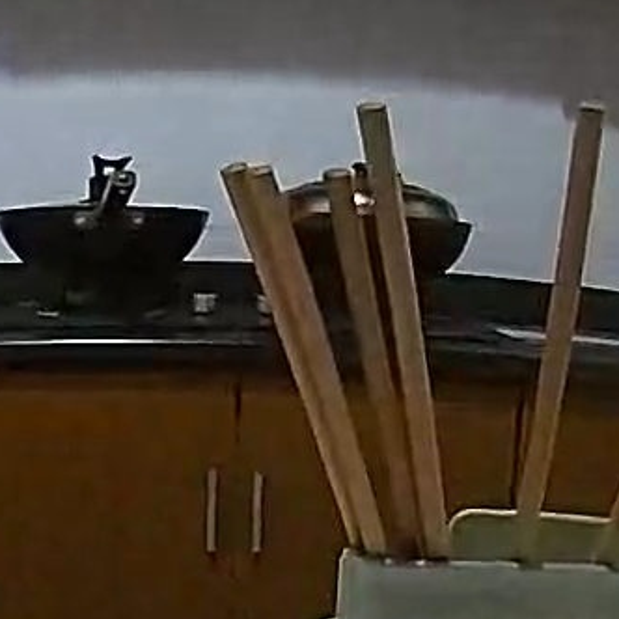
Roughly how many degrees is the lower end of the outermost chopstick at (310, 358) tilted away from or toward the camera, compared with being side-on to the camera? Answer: away by 27 degrees
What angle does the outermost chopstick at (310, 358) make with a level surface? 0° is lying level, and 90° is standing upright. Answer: 60 degrees
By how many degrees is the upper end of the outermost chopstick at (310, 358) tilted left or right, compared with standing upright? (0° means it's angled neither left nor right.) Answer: left by 20 degrees
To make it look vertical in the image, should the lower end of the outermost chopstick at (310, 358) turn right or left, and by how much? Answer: turn it left by 18 degrees
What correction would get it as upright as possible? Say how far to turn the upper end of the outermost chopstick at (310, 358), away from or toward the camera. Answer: turn it away from the camera by 24 degrees
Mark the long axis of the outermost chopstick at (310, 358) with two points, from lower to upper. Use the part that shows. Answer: (371, 557) and (243, 163)
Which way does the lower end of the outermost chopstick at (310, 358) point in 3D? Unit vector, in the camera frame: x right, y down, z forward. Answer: (0.27, 0.88, 0.40)
